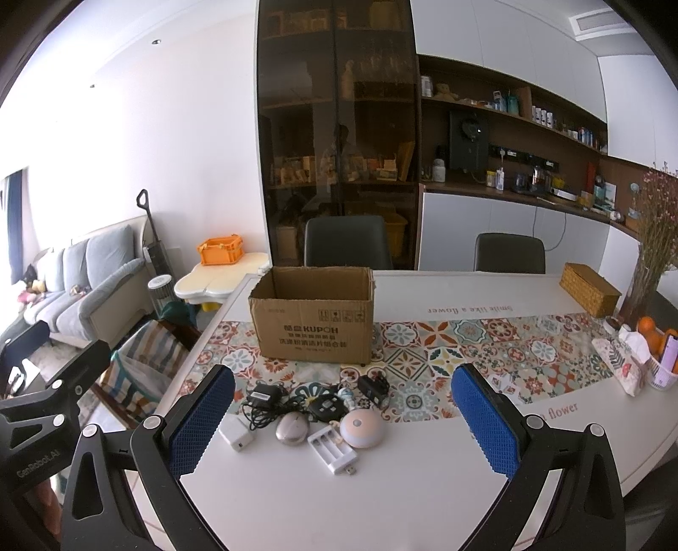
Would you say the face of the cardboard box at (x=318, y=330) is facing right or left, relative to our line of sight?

Left

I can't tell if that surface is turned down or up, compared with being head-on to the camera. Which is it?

Down

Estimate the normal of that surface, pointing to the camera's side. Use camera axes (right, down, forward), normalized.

x=-0.11, y=0.44, z=-0.89

